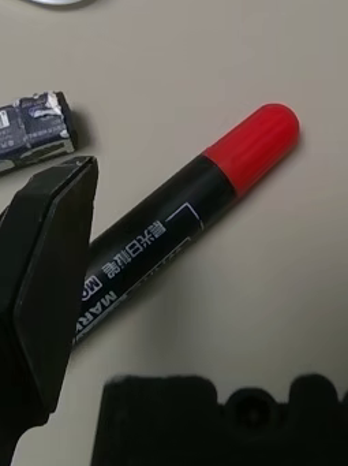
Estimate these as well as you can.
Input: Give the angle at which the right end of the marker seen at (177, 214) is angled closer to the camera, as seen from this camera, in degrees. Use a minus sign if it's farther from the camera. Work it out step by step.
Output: Ends: right (289, 108); left (58, 327)
Axis, left to right (right, down, forward): x=0.72, y=-0.68, z=0.17
Result: -12
